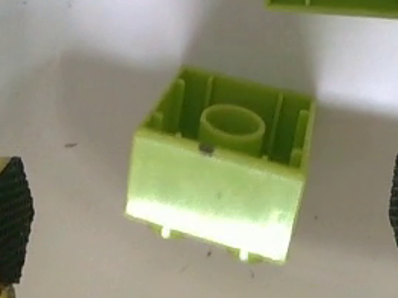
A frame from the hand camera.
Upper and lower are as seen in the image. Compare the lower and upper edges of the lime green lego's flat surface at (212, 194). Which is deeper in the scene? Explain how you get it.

Normal (right, down, forward): (-0.24, 0.49, -0.84)
Result: The lower edge.

